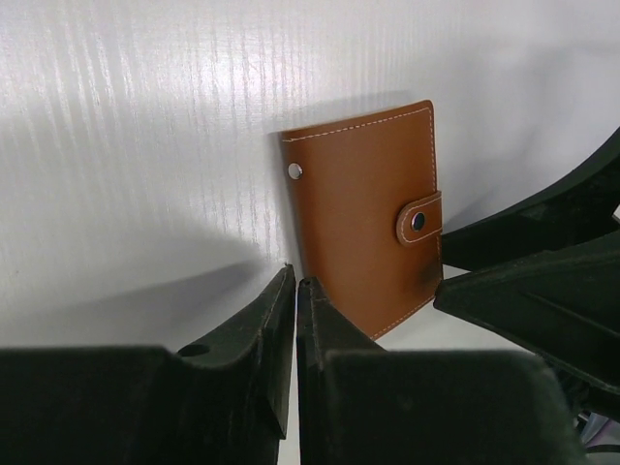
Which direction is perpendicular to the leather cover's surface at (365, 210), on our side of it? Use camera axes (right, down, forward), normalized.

[0.50, 0.18, -0.84]

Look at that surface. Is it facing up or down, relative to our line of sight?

Down.

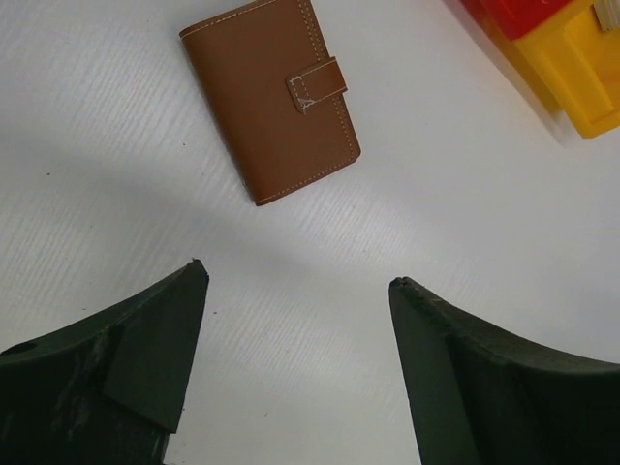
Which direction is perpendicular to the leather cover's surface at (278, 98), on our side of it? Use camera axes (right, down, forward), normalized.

[0.27, 0.25, -0.93]

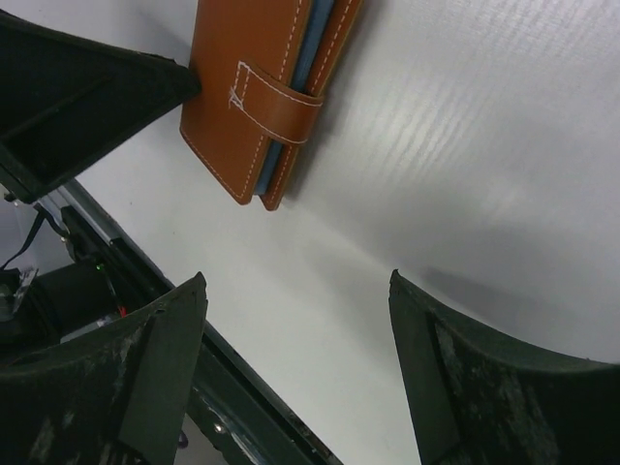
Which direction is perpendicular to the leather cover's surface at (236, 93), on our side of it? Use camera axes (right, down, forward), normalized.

[-0.72, 0.25, -0.65]

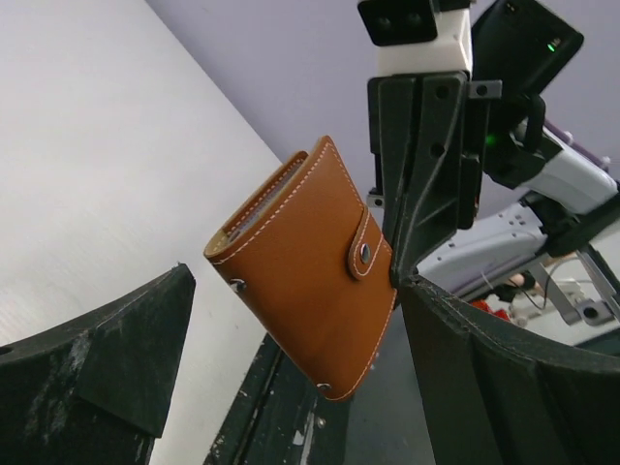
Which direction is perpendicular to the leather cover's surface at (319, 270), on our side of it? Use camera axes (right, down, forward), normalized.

[0.69, 0.05, -0.73]

